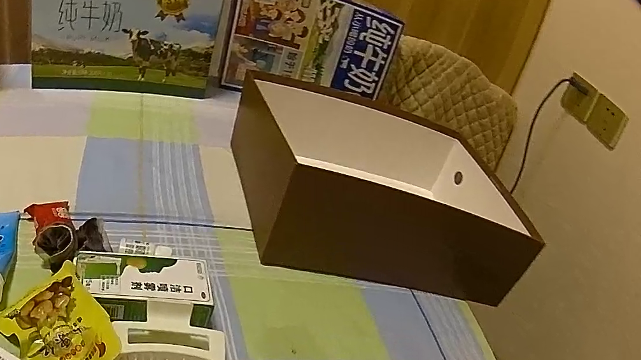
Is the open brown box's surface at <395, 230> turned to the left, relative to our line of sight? nope
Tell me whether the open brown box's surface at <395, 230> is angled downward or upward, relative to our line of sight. downward
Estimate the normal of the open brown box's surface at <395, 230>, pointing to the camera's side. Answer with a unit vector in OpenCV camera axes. (0.24, 0.56, -0.79)
